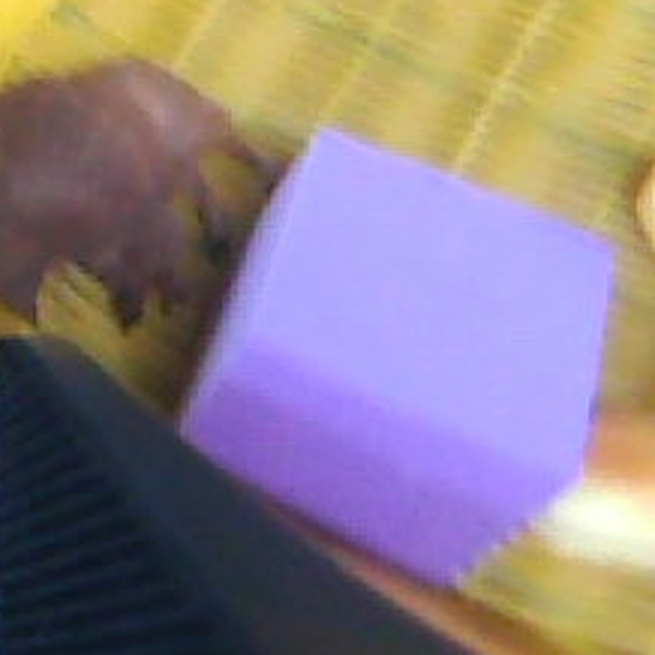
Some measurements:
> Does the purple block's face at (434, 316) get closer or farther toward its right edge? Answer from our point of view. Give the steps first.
Normal (right, down, forward): [0.35, -0.48, -0.81]
Result: Farther
